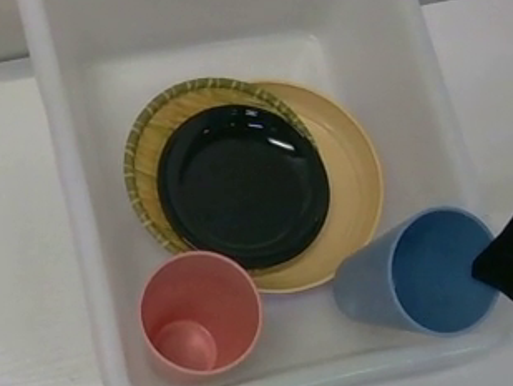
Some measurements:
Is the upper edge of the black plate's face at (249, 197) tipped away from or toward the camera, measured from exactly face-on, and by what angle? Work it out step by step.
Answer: Normal (right, down, forward): [0.17, -0.41, -0.90]
Result: 24 deg away
